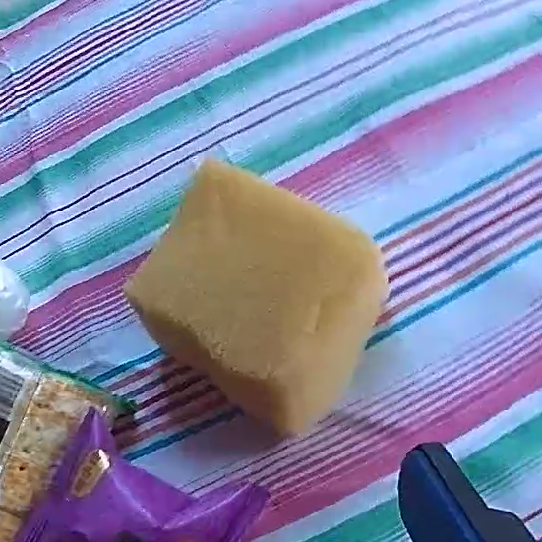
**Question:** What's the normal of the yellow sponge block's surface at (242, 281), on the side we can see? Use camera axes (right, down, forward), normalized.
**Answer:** x=-0.22, y=-0.47, z=-0.85

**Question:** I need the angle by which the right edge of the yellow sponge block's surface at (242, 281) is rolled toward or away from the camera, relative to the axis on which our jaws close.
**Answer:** toward by 19 degrees

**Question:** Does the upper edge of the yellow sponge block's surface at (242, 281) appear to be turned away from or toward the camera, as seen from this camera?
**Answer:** away

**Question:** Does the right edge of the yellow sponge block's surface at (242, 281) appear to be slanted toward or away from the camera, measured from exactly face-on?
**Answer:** toward

